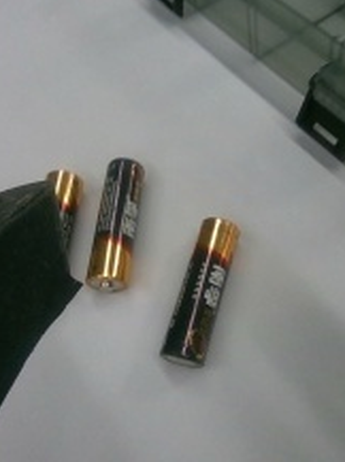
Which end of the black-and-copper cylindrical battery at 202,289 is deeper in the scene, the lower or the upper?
The upper end
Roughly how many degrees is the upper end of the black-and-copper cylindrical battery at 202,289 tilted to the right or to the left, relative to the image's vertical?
To the right by 17°
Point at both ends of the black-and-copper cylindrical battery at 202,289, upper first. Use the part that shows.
223,219 and 179,363
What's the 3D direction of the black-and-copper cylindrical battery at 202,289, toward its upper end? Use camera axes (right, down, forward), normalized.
[0.31, -0.86, 0.40]
